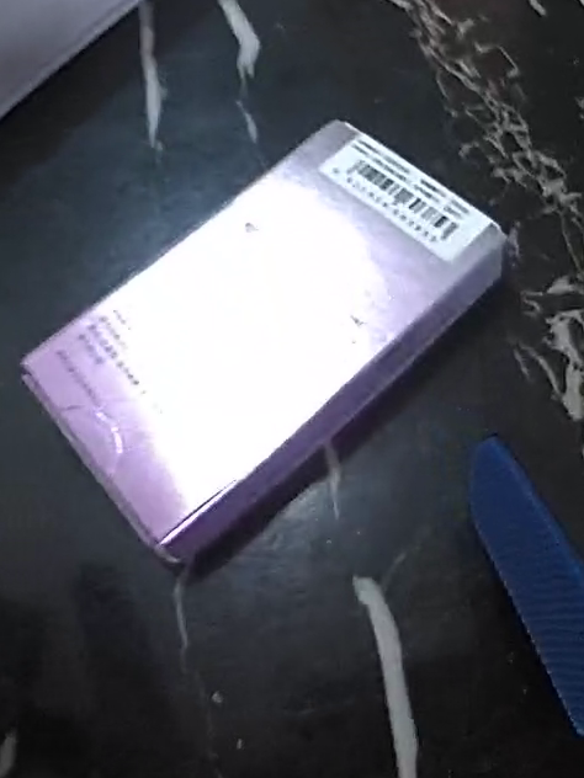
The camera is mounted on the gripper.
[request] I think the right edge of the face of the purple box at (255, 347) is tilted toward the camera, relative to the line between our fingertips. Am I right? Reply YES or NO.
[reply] YES
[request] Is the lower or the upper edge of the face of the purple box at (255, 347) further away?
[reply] The upper edge.
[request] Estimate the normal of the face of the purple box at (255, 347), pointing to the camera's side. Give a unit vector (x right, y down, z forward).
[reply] x=-0.14, y=-0.40, z=-0.91
